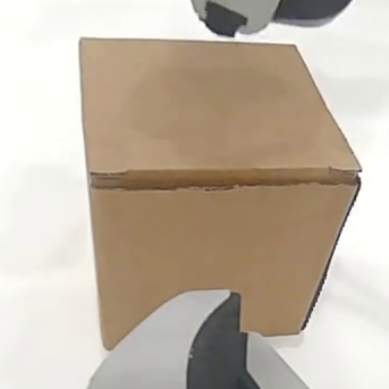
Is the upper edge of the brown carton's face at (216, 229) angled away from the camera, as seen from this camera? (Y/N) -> N
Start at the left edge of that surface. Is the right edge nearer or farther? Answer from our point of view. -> Farther.
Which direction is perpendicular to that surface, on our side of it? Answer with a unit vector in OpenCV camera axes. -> x=0.16, y=0.59, z=-0.79
